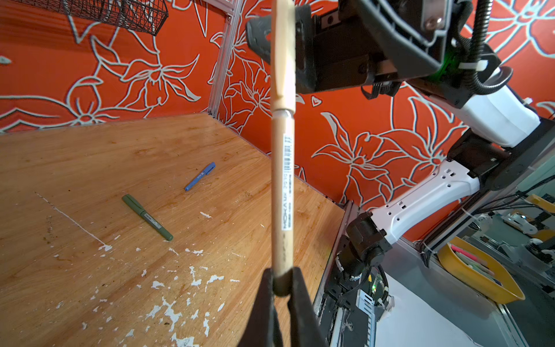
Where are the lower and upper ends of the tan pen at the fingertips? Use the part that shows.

(282, 296) and (283, 0)

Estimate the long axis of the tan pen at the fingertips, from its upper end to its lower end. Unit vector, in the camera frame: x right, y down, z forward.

x=0.00, y=1.00, z=-0.01

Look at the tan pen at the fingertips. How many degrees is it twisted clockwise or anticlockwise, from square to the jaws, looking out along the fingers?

Clockwise by 1 deg.

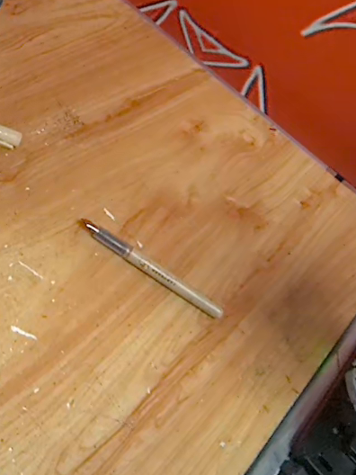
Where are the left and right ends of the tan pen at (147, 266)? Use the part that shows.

(80, 220) and (222, 316)

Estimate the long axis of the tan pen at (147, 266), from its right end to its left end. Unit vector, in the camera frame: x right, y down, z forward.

x=-0.83, y=-0.53, z=-0.19

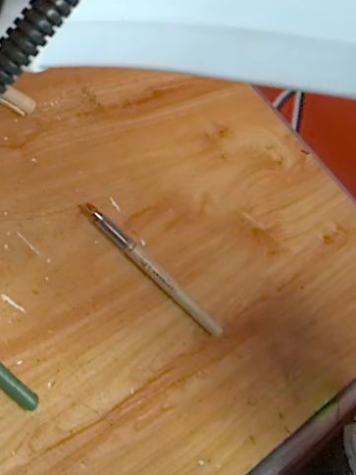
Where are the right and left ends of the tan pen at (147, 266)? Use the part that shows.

(220, 336) and (83, 203)

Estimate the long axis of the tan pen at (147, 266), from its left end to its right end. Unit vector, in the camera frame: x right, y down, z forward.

x=0.70, y=0.68, z=0.22

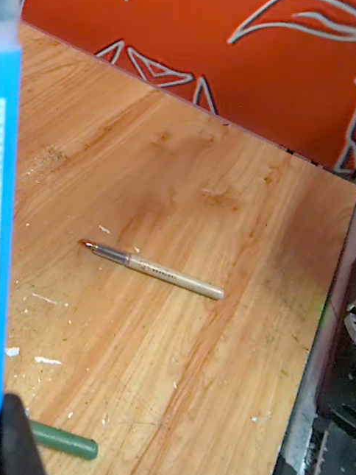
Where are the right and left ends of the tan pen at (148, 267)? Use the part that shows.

(223, 296) and (80, 242)

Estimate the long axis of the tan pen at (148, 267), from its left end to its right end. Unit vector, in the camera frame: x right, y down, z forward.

x=0.93, y=0.30, z=0.19

